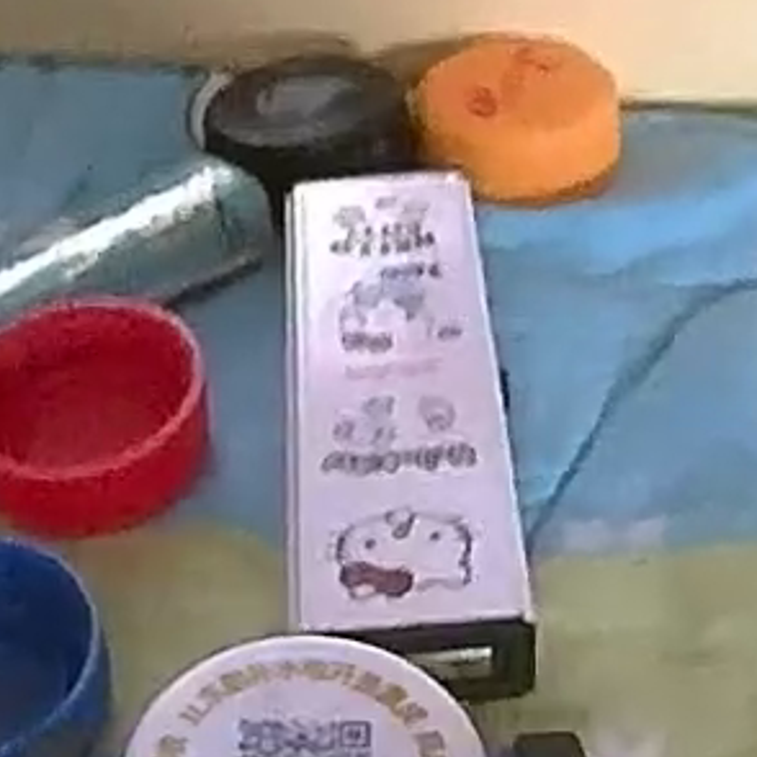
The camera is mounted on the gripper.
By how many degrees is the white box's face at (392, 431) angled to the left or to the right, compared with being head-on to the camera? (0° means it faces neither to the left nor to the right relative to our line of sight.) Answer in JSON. {"direction": "left", "degrees": 4}
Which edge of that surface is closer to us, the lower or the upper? the lower edge
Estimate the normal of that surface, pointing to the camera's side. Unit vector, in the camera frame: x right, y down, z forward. x=-0.06, y=-0.73, z=-0.68
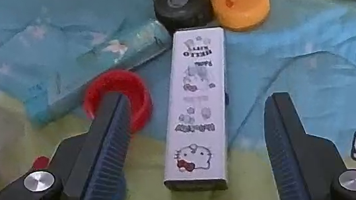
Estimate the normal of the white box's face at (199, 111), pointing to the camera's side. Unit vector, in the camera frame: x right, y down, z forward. x=-0.21, y=-0.46, z=-0.86
